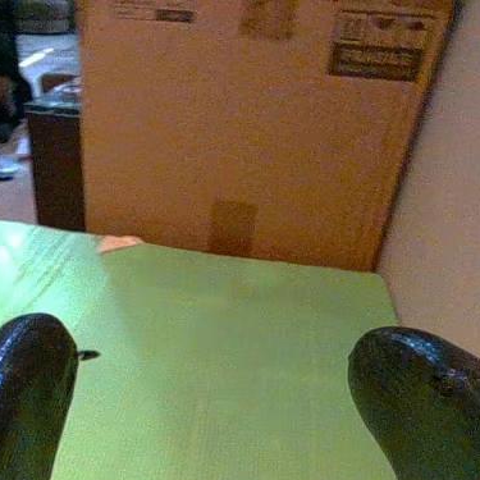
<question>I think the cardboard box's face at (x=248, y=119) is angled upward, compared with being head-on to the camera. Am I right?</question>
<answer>nope</answer>
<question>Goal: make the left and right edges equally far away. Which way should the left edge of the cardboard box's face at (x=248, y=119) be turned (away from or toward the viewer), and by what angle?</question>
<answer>turn it toward the viewer by 4°</answer>
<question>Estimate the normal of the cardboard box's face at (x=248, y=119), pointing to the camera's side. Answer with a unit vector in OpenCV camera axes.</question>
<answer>x=-0.08, y=0.43, z=-0.90</answer>
